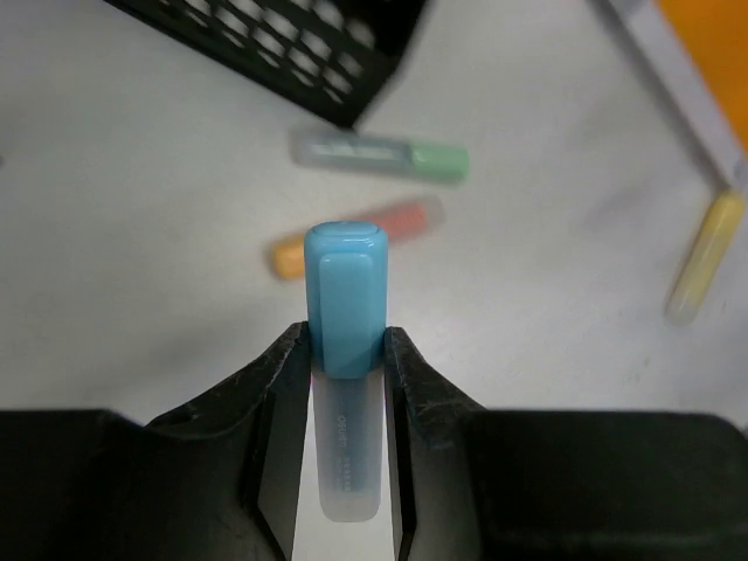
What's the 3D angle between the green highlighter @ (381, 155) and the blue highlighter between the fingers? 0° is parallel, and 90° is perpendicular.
81°
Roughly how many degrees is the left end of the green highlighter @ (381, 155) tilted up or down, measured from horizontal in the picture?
7° up
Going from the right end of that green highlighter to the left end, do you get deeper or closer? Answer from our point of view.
closer
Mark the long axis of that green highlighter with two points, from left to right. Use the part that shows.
(292, 144) and (469, 166)
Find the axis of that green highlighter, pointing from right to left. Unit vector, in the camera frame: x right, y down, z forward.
(-0.97, -0.07, -0.22)
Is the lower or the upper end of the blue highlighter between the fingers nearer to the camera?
upper
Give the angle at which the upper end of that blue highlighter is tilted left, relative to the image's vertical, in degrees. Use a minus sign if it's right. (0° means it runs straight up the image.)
1
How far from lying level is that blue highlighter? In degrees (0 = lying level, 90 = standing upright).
30°
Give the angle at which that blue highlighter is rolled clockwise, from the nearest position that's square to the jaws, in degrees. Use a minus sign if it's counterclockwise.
0
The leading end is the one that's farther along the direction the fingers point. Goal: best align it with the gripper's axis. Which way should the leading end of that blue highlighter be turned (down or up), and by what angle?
turn it 68° down
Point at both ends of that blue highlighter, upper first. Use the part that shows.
(345, 222) and (352, 521)
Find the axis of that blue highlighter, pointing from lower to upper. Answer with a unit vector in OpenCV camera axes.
(0.01, -0.88, -0.48)
